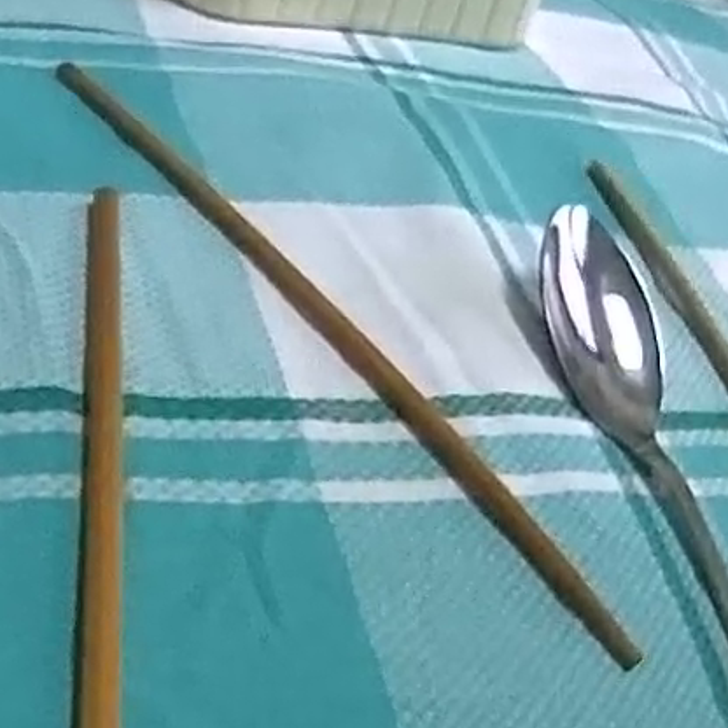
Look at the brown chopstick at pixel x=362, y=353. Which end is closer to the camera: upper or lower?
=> lower
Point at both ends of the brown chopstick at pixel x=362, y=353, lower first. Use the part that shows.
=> x=634, y=667 and x=59, y=66
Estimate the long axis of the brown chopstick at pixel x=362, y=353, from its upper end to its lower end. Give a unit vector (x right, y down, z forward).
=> [0.62, 0.64, -0.46]
